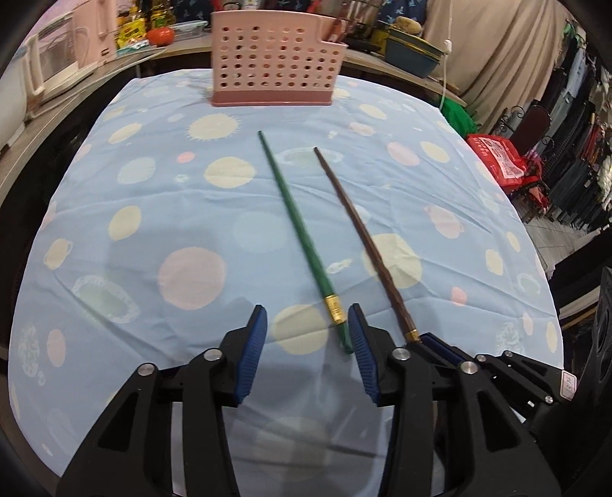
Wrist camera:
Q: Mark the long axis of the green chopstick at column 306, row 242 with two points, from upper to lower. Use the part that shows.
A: column 259, row 131 and column 352, row 353
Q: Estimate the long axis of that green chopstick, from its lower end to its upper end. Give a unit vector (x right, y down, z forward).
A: (-0.34, -0.82, 0.46)
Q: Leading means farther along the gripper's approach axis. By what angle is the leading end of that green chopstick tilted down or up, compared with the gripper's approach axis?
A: up by 45 degrees
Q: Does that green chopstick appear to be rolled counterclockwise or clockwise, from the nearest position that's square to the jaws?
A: counterclockwise
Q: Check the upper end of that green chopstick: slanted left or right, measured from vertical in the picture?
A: left
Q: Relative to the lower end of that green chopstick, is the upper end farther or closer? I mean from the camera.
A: farther
